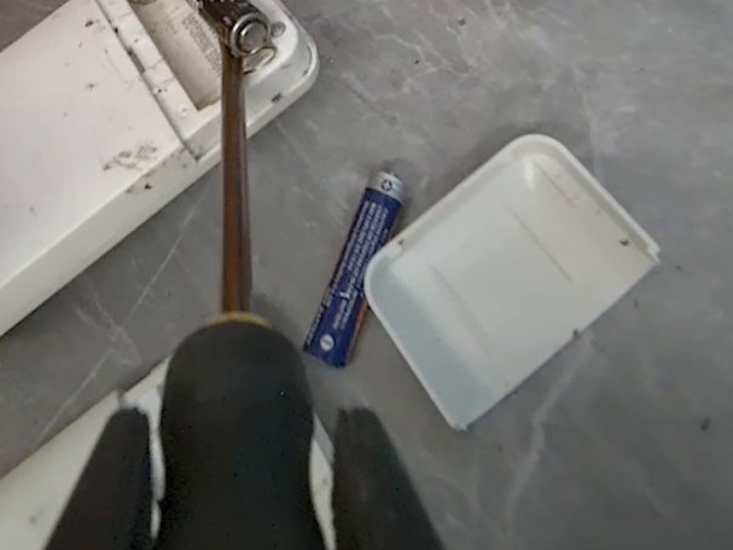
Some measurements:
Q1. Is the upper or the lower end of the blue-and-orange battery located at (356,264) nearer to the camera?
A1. Lower.

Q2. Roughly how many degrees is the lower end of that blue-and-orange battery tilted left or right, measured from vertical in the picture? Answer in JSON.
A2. {"direction": "left", "degrees": 20}

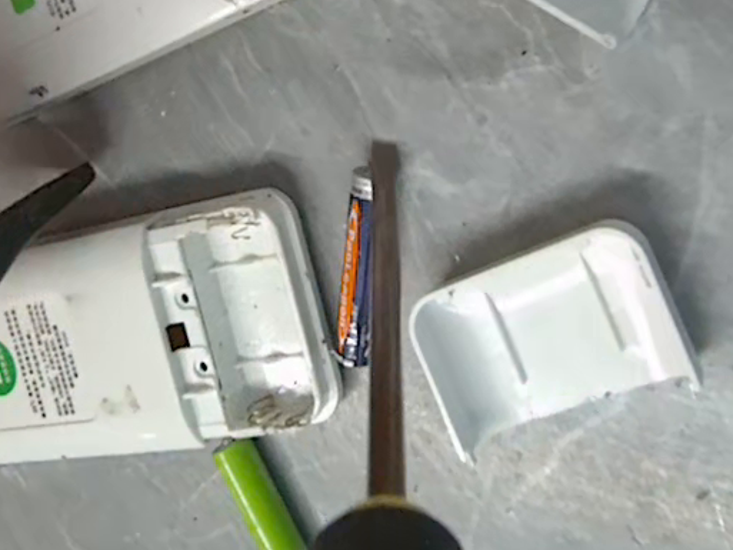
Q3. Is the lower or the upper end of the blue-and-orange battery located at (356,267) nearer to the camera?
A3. Upper.

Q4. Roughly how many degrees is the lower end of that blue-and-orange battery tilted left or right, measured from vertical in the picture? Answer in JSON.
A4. {"direction": "left", "degrees": 2}

